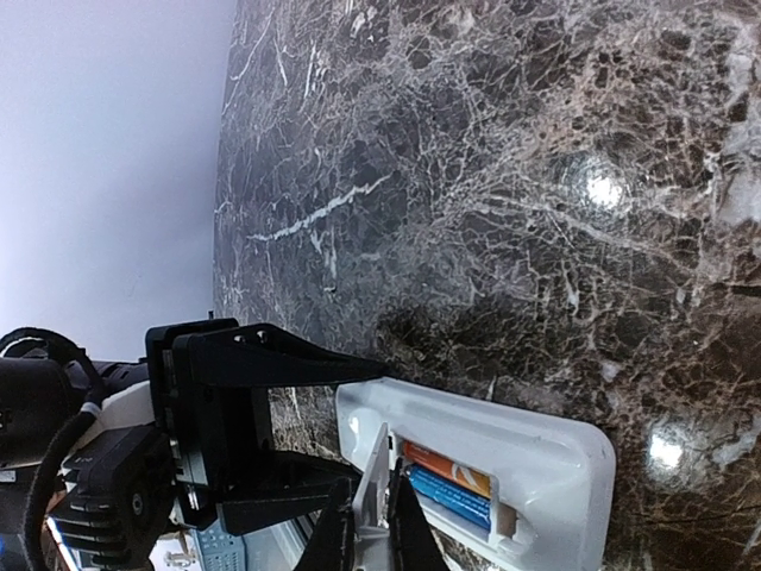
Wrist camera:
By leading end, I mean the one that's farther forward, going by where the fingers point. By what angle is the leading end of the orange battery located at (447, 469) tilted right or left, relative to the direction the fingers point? 35° left.
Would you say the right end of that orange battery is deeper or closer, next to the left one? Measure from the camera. Closer.
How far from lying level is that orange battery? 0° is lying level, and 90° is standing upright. 2°.
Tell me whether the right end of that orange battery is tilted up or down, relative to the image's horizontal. Down.
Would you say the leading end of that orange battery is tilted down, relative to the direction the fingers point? Yes.
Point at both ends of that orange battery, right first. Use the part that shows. (493, 489) and (402, 447)
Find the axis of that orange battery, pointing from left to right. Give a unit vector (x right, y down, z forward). [0.54, -0.02, -0.84]
